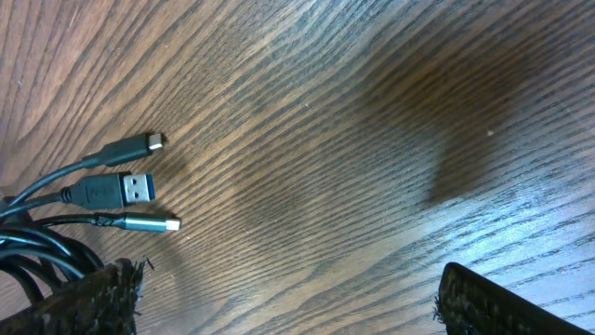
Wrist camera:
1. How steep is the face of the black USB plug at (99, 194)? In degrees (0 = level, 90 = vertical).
7°.
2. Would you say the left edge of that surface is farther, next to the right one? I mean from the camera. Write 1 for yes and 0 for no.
1
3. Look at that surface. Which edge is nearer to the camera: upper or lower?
The upper edge.
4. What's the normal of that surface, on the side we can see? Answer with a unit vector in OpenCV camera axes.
[-0.30, 0.29, -0.91]
